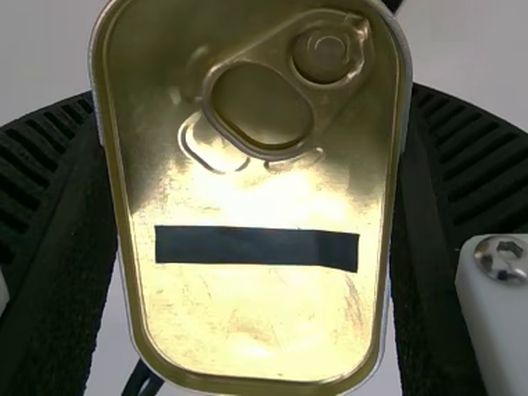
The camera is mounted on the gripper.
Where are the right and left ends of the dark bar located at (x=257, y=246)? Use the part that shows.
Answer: (x=358, y=249) and (x=153, y=243)
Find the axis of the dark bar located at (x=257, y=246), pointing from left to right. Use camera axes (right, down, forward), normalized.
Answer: (1.00, 0.03, -0.08)
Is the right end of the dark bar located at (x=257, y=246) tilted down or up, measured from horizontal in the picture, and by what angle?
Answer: Down by 2°
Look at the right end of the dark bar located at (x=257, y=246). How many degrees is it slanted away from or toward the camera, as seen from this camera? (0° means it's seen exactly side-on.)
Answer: Toward by 5°
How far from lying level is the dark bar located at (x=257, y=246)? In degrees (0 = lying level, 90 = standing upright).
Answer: 0°
